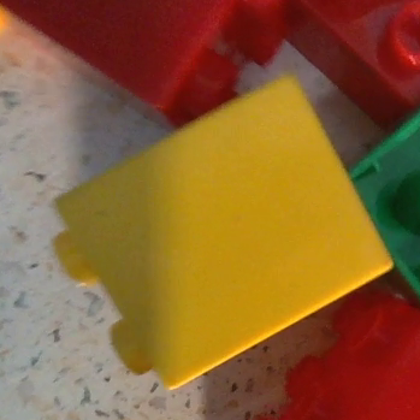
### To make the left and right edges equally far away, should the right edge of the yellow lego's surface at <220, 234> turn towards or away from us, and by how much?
turn it 5 degrees away from us

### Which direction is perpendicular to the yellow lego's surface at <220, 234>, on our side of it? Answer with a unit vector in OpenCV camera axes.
(-0.12, -0.03, -0.99)

